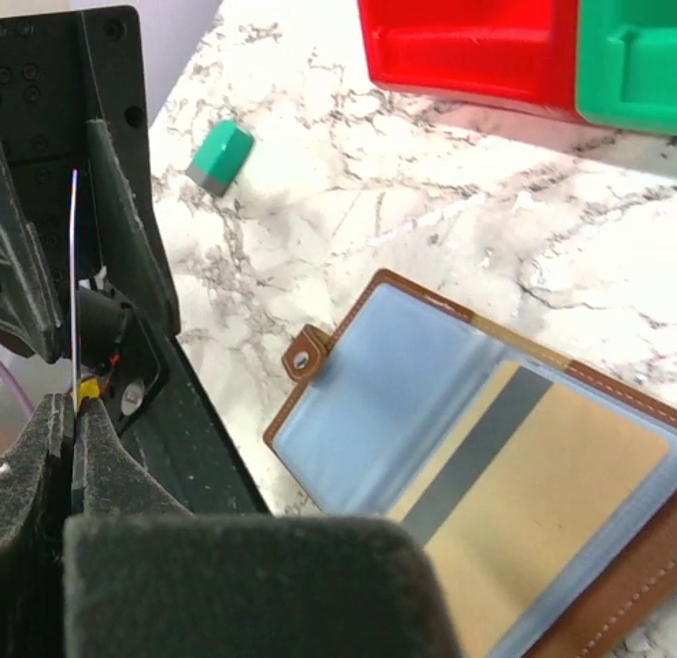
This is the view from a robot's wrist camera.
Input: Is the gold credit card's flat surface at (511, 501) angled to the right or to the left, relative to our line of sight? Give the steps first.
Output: Normal (right, down, forward): x=-0.66, y=-0.35, z=-0.66
Result: to the left
